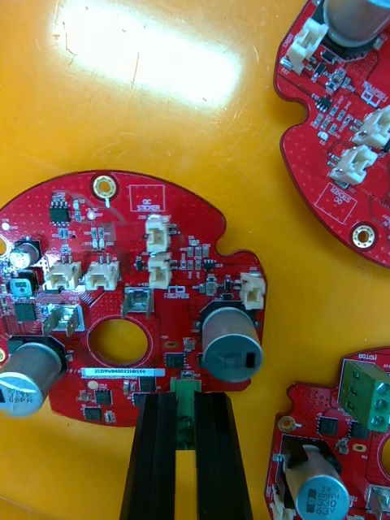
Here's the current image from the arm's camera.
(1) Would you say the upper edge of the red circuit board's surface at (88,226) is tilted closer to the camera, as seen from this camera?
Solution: Yes
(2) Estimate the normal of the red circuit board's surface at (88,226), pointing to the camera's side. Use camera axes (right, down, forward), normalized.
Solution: [0.04, 0.33, -0.94]
